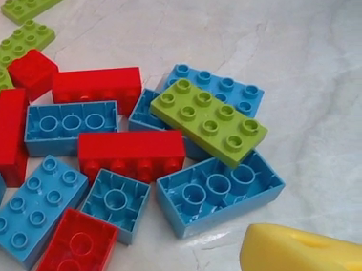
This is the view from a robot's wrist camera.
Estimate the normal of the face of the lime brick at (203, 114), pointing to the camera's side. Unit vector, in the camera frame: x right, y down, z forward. [0.08, -0.56, -0.82]
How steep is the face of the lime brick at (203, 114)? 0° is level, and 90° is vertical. 3 degrees
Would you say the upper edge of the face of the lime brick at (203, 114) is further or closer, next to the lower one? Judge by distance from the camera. further
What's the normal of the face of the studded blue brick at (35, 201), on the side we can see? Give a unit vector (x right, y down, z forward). [0.10, -0.58, -0.80]
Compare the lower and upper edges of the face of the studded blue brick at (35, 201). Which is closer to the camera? the lower edge
